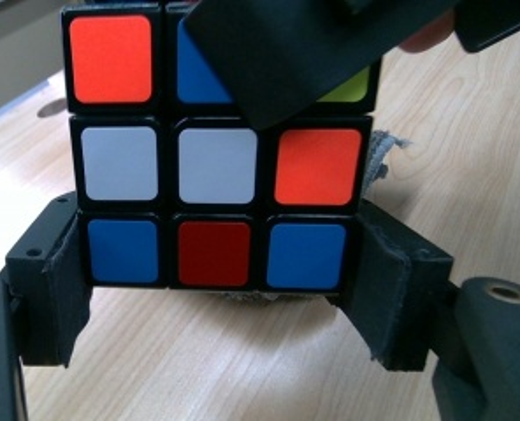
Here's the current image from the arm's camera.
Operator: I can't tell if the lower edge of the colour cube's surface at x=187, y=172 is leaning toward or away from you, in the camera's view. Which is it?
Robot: Away.
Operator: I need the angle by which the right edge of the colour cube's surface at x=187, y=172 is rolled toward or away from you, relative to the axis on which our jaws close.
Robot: Toward by 7°.
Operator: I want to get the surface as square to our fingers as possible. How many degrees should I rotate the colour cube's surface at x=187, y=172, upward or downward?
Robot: Turn it up by 1°.
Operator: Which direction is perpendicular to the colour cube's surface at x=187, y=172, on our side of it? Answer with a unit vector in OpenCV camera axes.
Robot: x=0.10, y=0.32, z=-0.94
